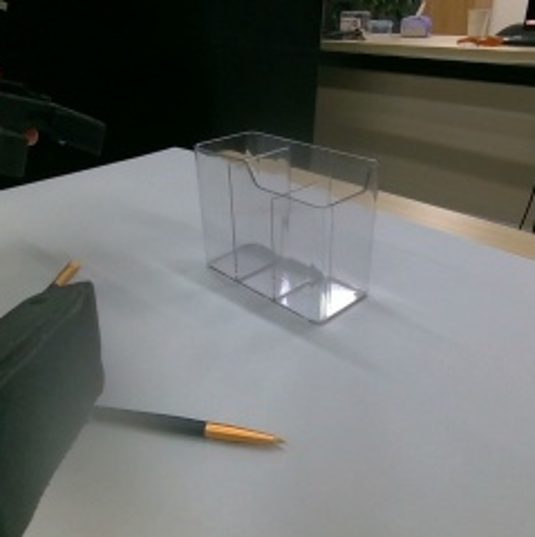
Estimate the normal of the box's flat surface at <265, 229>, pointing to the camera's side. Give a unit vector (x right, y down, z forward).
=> x=-0.73, y=0.36, z=-0.58
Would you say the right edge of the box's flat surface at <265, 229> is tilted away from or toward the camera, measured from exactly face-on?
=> Toward the camera
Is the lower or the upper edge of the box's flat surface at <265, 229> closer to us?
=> The upper edge
